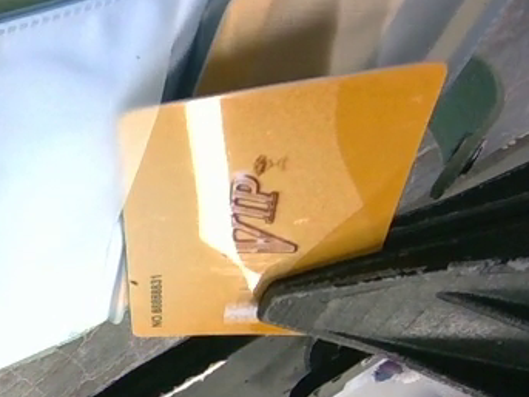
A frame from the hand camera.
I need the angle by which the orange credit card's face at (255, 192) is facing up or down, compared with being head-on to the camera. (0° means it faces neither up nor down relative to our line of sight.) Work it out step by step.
Normal (right, down, forward): x=0.22, y=0.68, z=-0.70
Result: 44° down
